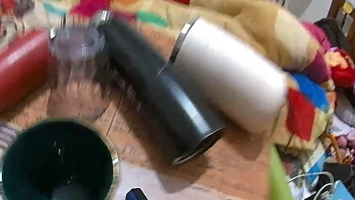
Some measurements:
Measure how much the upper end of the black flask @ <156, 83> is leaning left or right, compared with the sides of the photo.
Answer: left by 38°
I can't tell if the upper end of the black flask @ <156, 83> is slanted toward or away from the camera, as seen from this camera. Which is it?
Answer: away from the camera
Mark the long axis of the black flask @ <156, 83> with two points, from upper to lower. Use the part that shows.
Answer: <100, 20> and <205, 152>
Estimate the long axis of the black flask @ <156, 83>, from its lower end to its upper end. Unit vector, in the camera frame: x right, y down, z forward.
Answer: [-0.57, -0.72, 0.38]
